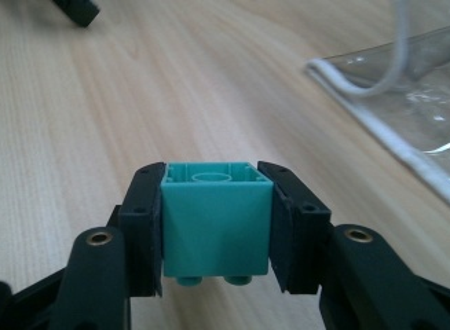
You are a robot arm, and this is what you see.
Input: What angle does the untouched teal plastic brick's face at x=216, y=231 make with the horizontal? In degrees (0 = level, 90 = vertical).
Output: 41 deg
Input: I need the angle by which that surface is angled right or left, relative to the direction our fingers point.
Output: 1 deg left
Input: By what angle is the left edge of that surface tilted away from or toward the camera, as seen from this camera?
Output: 5 deg toward the camera
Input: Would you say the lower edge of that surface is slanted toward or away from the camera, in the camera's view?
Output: Away from the camera
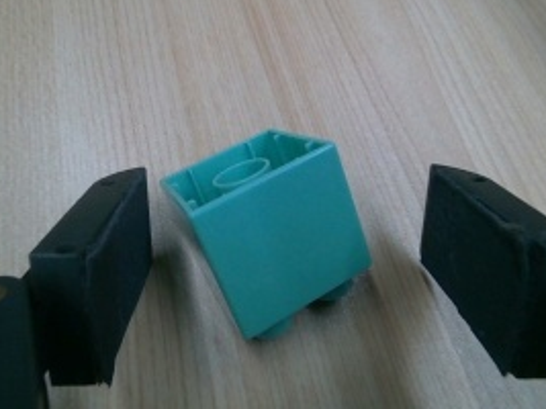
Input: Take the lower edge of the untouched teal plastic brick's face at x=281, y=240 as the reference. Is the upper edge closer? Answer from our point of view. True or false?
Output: True
